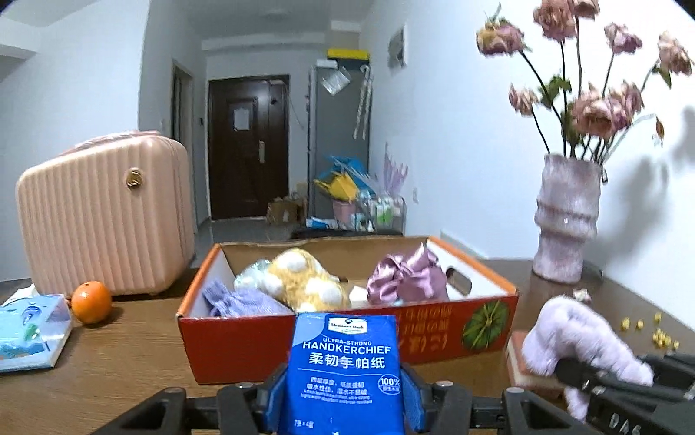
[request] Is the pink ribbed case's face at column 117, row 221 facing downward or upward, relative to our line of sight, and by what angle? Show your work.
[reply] Normal (right, down, forward): x=0.22, y=0.19, z=-0.96
Result: down by 13°
